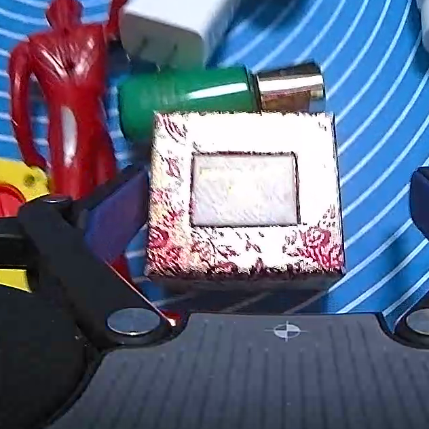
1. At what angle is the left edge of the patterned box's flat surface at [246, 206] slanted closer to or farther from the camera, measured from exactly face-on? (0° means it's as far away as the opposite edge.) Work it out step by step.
Normal (right, down, forward): [-0.08, -0.20, -0.98]
Result: farther by 1°
